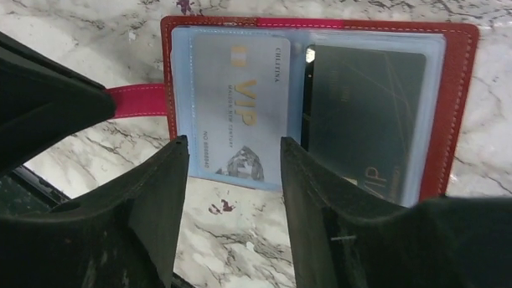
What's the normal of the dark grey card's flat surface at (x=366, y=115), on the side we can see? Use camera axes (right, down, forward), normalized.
(-0.42, 0.39, -0.82)
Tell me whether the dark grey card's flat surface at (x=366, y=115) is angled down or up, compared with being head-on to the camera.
Down
